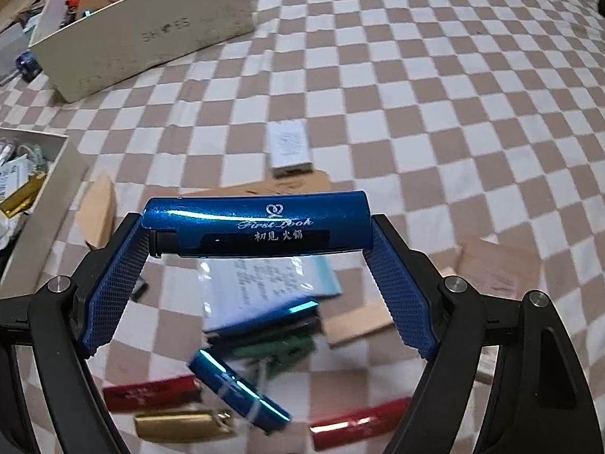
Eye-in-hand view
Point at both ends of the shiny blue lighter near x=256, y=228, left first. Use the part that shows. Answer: x=141, y=229 and x=371, y=219
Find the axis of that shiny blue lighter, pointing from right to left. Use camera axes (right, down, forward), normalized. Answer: x=-0.99, y=0.07, z=-0.14
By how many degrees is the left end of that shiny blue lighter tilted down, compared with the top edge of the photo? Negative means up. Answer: 3
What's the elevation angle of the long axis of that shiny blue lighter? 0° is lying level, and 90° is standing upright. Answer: 10 degrees
